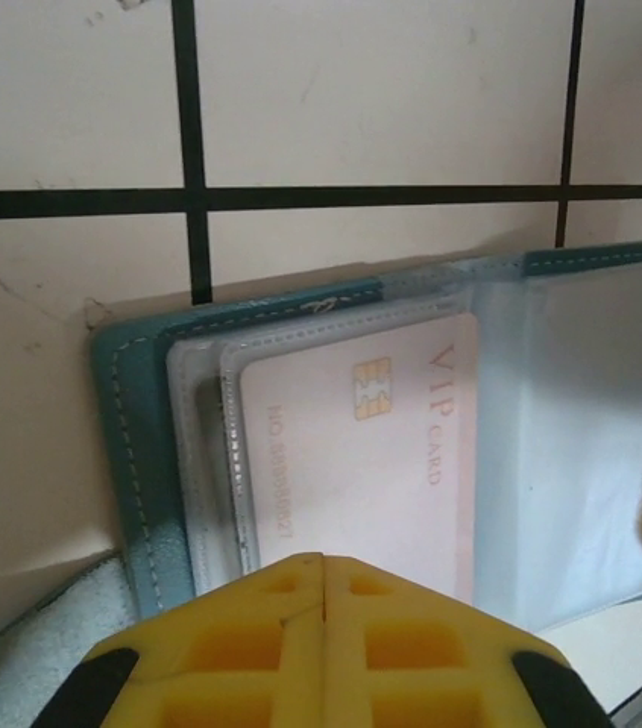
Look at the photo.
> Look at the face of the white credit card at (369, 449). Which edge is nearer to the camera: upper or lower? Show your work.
Normal (right, down, forward): [0.53, 0.20, -0.82]
Result: Upper
